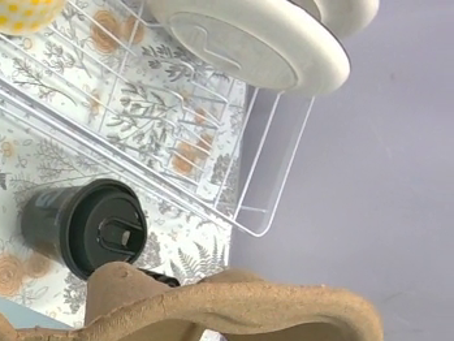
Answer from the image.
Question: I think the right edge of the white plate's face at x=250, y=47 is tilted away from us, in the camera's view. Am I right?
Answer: No.

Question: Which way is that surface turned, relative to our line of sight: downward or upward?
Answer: Downward.

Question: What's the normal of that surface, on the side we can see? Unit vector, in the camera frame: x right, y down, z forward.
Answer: (-0.49, 0.86, -0.13)

